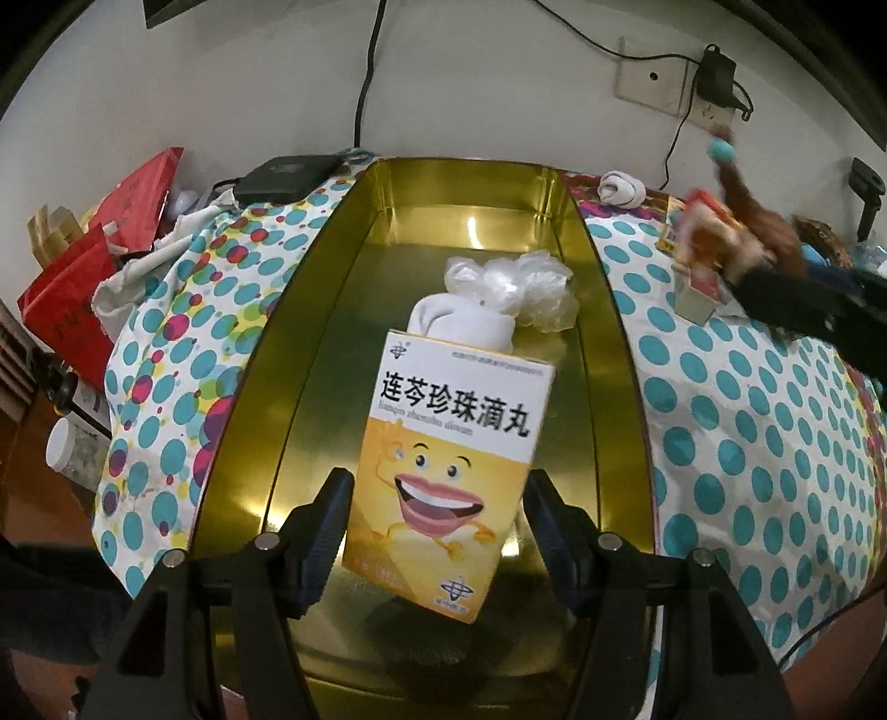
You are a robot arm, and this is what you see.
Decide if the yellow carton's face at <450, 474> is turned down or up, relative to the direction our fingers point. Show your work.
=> Normal (right, down, forward): (-0.37, -0.10, -0.93)
Fingers: (-0.03, -0.20, 0.98)
Result: Up.
